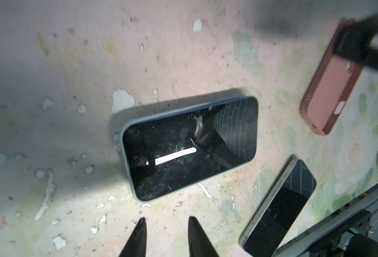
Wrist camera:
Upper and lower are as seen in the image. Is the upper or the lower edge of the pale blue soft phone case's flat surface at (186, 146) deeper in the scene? Lower
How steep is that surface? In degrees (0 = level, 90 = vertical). 2°
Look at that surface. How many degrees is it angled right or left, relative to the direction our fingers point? 20° right
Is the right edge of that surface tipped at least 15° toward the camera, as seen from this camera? No
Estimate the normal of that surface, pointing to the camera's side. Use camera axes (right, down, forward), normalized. x=0.48, y=0.10, z=-0.87
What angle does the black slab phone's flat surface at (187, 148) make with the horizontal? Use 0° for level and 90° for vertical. 2°
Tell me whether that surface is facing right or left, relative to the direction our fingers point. Right
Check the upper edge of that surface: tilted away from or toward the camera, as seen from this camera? Toward
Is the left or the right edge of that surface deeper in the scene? Right
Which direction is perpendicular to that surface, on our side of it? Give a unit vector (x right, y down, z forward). x=0.48, y=0.11, z=-0.87
